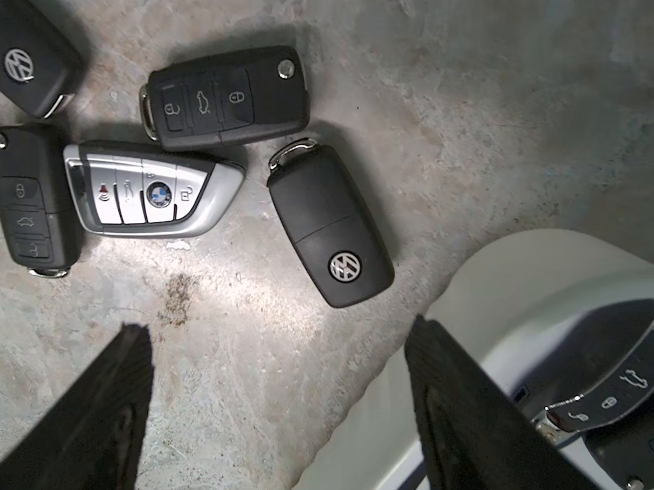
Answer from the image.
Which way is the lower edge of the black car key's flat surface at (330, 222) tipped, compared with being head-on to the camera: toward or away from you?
away from me

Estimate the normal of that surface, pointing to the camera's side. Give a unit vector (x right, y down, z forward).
x=0.03, y=0.29, z=-0.96

